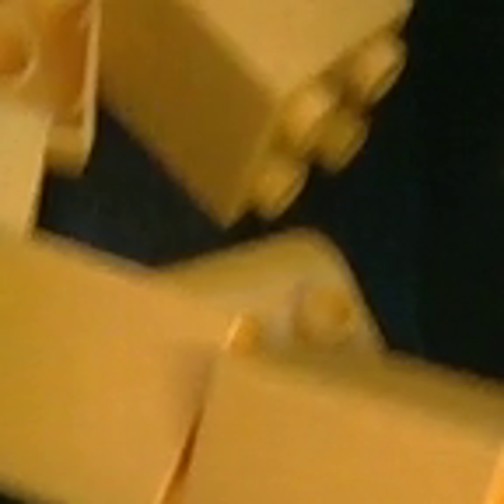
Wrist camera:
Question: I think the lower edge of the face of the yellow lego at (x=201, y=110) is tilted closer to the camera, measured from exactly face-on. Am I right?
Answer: No.

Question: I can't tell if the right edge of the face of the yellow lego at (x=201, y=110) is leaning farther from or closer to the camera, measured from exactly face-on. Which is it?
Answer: Closer.

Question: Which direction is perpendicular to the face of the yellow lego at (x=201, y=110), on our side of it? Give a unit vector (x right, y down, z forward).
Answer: [-0.61, 0.46, -0.65]

